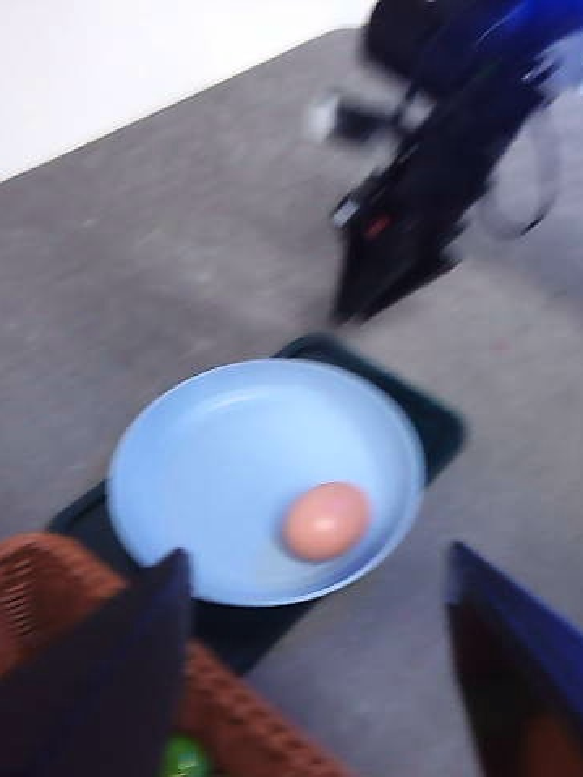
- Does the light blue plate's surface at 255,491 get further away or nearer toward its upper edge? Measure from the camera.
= further away
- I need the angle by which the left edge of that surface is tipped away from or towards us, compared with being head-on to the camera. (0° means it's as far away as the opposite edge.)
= away by 4°
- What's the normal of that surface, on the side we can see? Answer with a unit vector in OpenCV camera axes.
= (-0.02, -0.69, -0.72)
